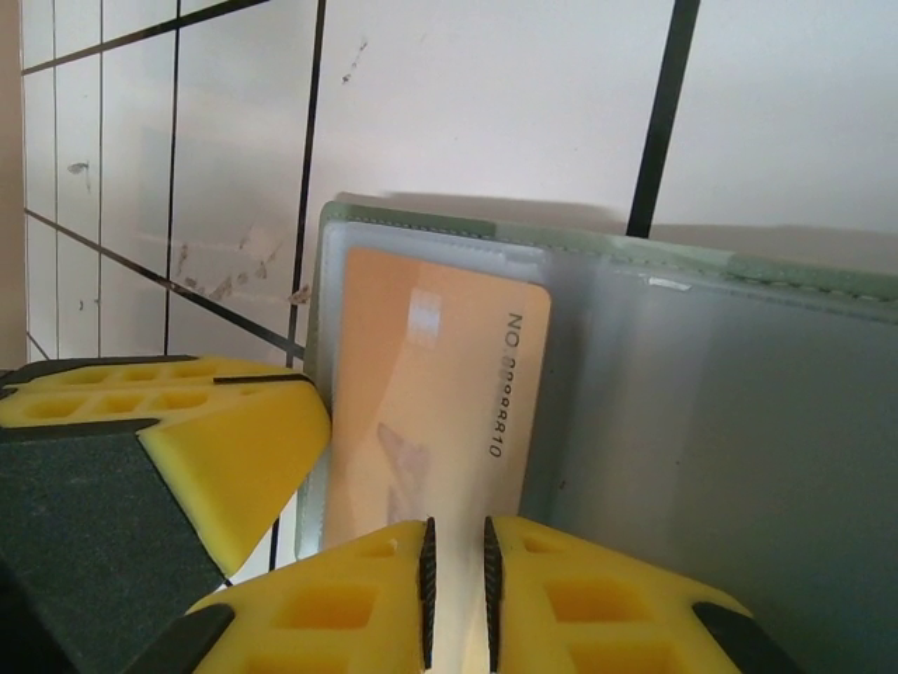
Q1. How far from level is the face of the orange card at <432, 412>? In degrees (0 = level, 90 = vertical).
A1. 1 deg

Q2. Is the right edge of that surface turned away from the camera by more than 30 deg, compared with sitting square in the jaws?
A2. no

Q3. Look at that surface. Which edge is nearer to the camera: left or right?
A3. right

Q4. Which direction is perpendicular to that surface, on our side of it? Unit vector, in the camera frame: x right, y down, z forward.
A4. x=-0.68, y=0.05, z=-0.73

